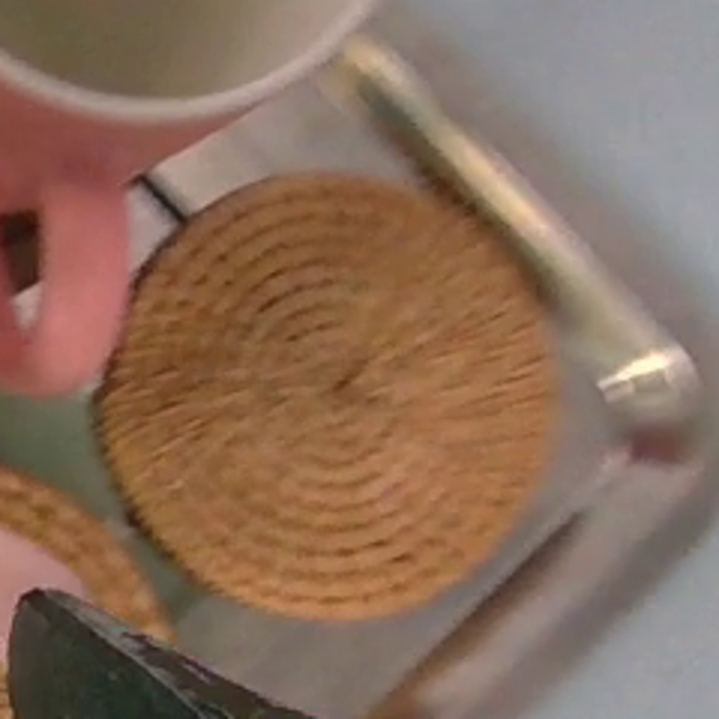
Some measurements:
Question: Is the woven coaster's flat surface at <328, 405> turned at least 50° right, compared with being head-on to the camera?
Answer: No.

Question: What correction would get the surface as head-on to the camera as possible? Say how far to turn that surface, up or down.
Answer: Turn it down by 6°.

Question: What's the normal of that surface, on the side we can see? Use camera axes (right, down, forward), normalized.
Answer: x=0.49, y=-0.13, z=-0.86

